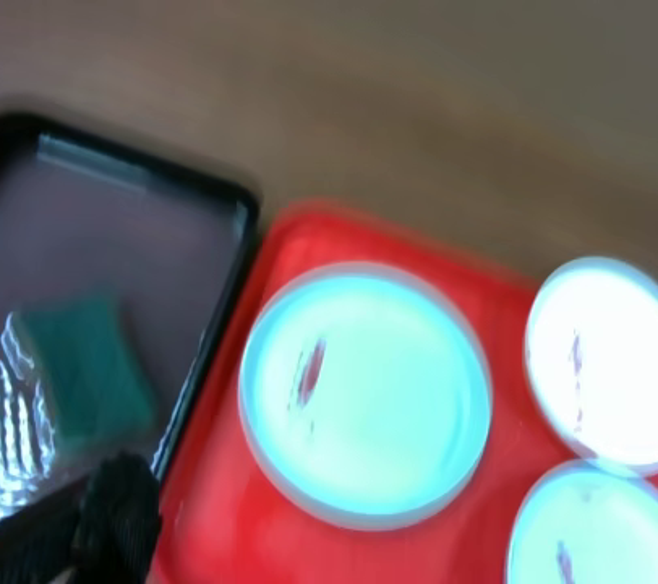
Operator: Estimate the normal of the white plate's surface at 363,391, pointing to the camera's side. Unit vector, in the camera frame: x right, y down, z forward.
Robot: [0.22, -0.46, -0.86]
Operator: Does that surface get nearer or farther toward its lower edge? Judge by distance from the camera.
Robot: nearer
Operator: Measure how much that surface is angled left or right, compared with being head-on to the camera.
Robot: right by 16°
